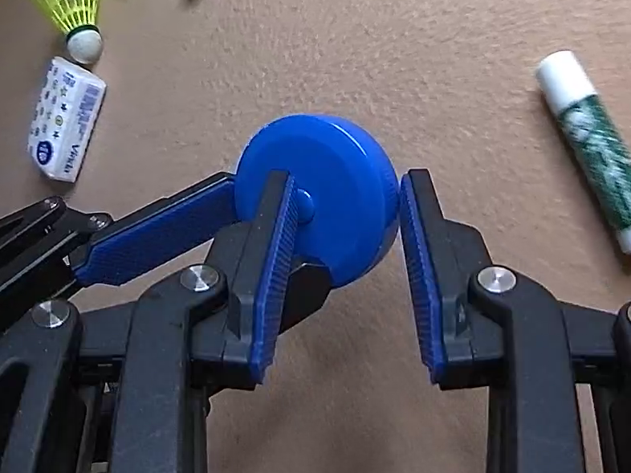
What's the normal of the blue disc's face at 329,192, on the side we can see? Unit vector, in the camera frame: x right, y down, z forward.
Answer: (-0.51, 0.13, -0.85)
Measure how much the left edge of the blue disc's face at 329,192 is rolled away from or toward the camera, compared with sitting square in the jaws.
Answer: 27 degrees away from the camera.
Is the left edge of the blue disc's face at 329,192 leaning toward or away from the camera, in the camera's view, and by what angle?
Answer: 29 degrees away from the camera.
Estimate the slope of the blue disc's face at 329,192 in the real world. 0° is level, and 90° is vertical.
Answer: 9 degrees.
